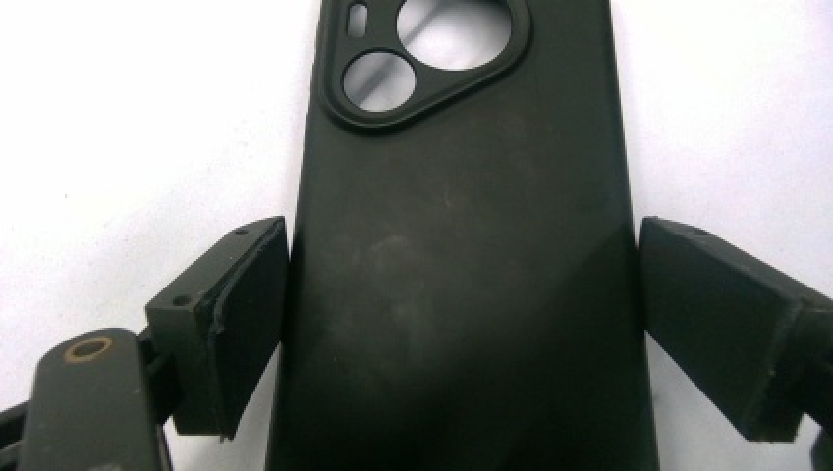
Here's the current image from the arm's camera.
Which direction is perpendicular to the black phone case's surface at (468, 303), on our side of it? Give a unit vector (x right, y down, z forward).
(-0.06, -0.20, -0.98)
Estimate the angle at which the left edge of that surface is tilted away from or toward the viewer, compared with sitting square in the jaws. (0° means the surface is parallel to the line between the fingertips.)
away by 3 degrees
